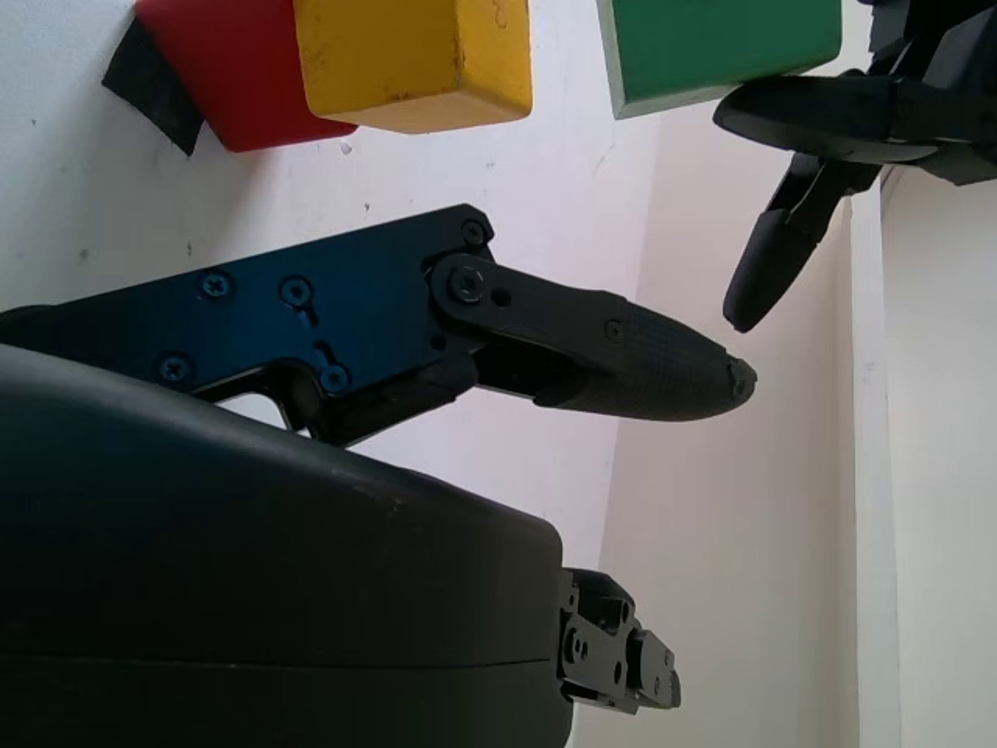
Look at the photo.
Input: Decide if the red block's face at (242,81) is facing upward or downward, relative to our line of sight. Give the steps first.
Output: Normal (right, down, forward): (-0.25, 0.77, -0.59)
Result: Downward.
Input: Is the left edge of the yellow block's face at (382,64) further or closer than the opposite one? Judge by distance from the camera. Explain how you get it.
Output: Normal (right, down, forward): (-0.36, 0.24, -0.90)
Result: Further.
